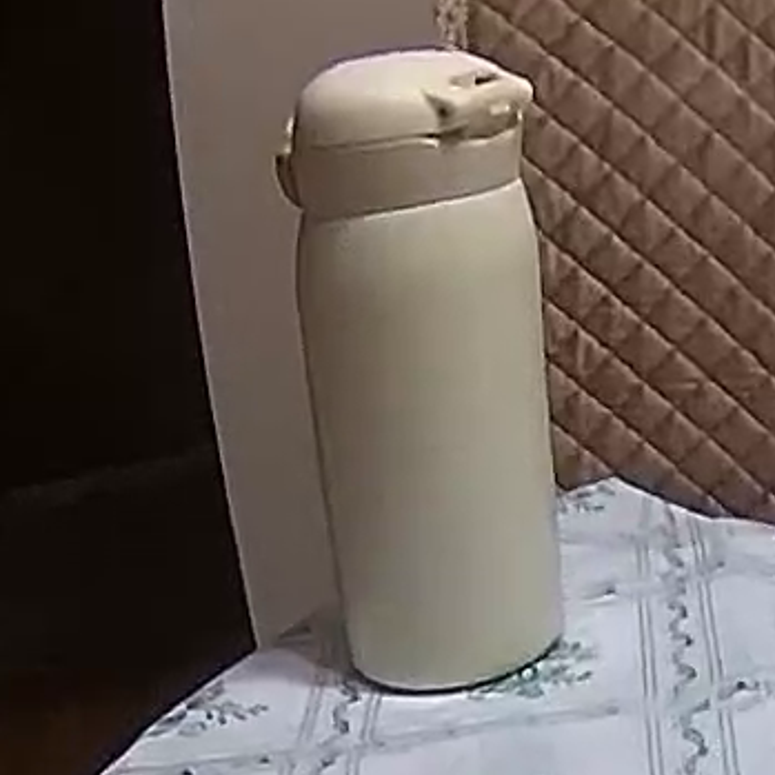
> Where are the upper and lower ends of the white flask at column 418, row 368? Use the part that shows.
column 383, row 51 and column 469, row 688
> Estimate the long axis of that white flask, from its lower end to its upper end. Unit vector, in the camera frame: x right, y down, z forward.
(-0.18, -0.94, -0.28)
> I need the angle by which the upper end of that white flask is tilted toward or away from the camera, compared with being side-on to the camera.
toward by 17°
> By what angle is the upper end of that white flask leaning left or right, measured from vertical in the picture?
left by 8°
